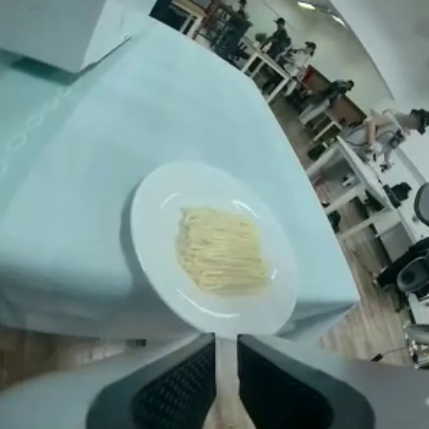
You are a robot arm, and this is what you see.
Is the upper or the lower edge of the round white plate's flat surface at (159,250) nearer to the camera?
Lower.
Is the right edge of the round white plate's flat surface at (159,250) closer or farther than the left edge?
Farther.
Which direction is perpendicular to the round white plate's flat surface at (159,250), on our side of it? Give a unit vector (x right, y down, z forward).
(0.53, -0.51, -0.68)
